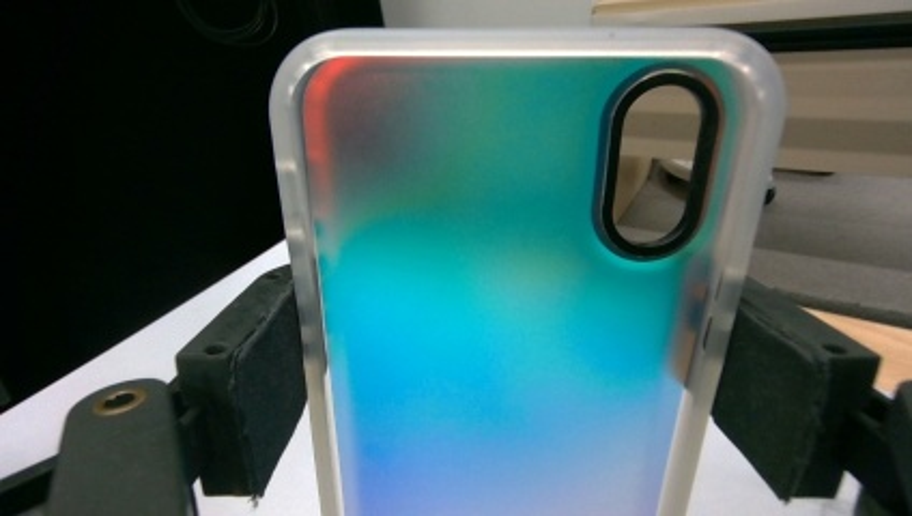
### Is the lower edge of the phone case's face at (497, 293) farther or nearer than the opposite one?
farther

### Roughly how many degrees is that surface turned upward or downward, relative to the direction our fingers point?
downward by 3 degrees

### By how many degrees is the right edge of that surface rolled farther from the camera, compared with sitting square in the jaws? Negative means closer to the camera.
-1

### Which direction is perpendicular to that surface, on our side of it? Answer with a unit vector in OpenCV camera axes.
x=-0.01, y=0.35, z=-0.94

